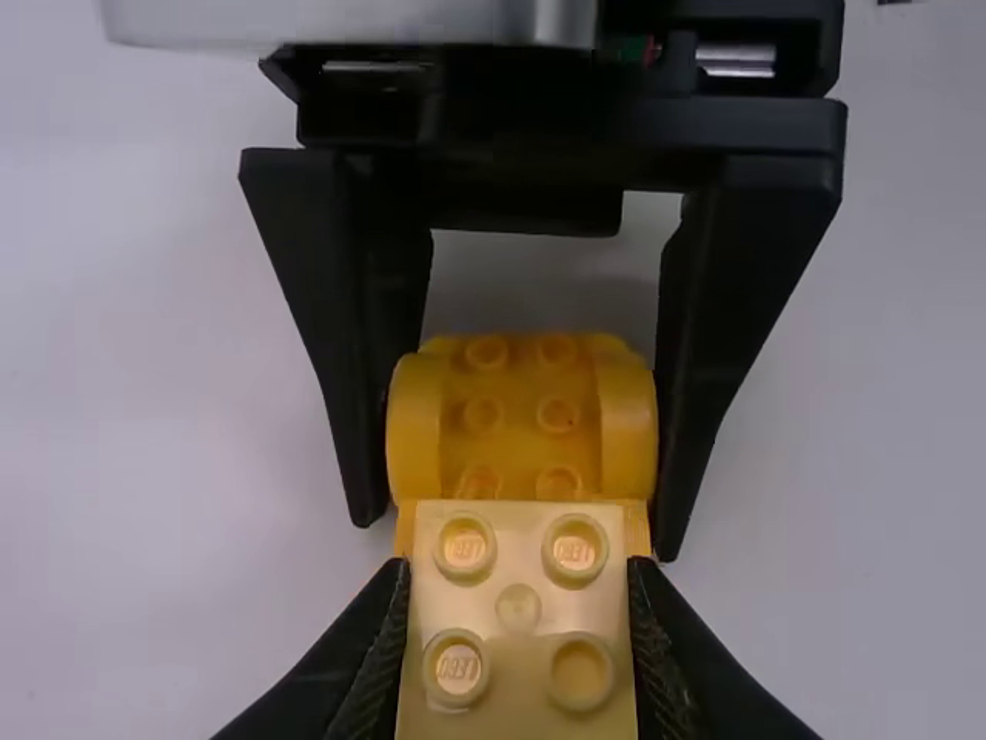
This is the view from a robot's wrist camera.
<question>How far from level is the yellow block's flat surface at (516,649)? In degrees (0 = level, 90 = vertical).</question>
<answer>4°</answer>
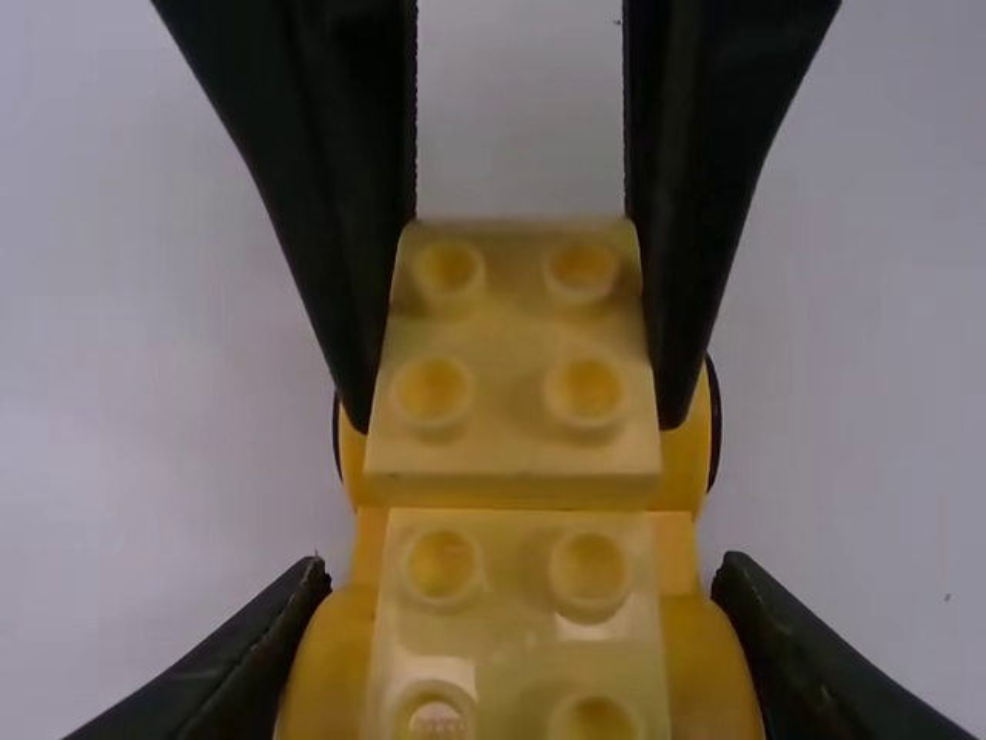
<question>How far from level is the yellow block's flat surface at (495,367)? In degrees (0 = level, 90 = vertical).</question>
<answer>7°</answer>
